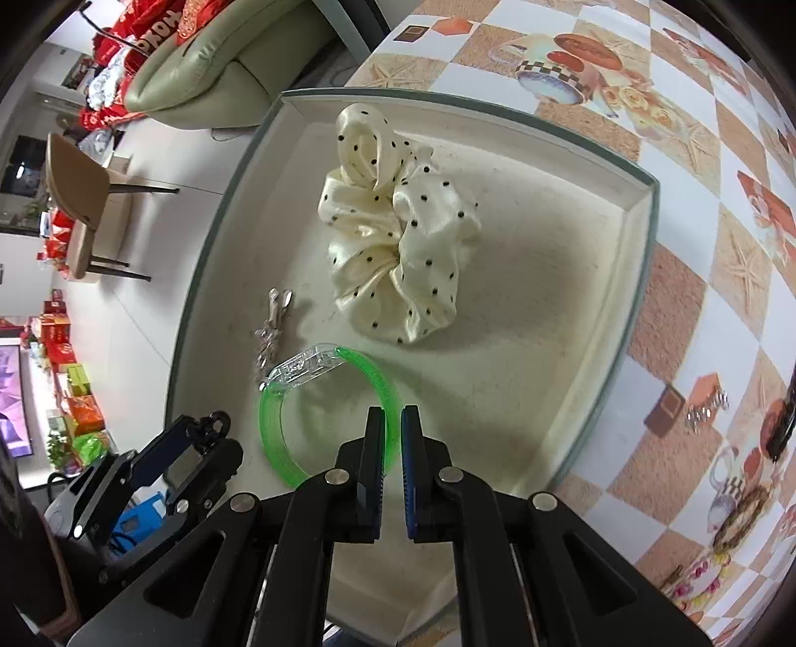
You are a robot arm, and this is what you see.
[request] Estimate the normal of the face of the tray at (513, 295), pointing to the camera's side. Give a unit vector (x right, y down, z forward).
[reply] (-0.28, -0.04, -0.96)
